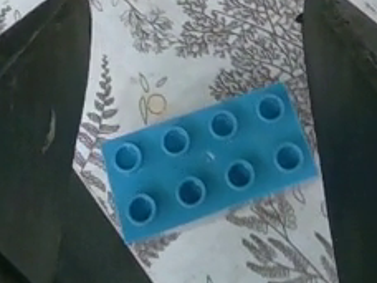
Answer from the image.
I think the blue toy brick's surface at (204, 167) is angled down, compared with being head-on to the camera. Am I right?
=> no
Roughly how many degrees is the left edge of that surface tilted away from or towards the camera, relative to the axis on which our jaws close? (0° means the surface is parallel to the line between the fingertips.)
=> away from the camera by 2°
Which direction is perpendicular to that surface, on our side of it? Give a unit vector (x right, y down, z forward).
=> [-0.05, -0.18, -0.98]
